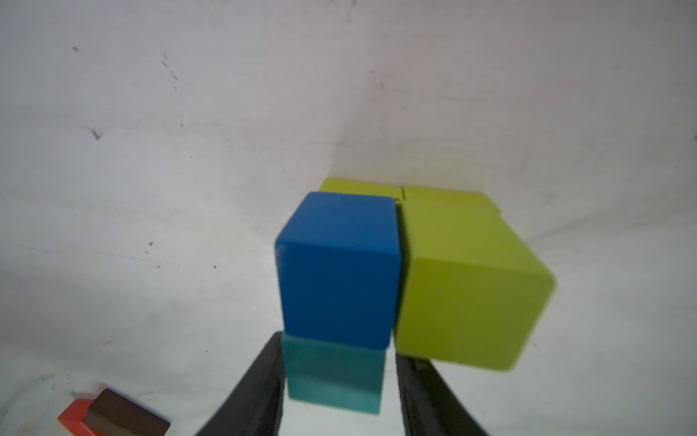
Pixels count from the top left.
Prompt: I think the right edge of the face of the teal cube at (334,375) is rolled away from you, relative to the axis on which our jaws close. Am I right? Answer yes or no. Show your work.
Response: Normal (right, down, forward): x=-0.11, y=0.40, z=-0.91
Line between the fingertips: x=1.00, y=0.00, z=0.04
Result: No.

